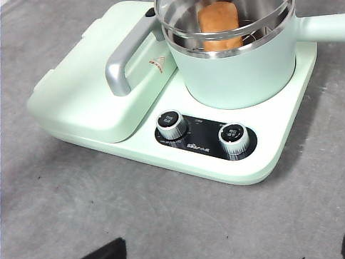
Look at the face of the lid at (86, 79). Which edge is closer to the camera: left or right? the right edge
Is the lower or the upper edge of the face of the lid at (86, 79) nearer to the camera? the lower edge
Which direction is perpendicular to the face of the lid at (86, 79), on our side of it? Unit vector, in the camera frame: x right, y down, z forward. x=-0.33, y=-0.62, z=-0.71
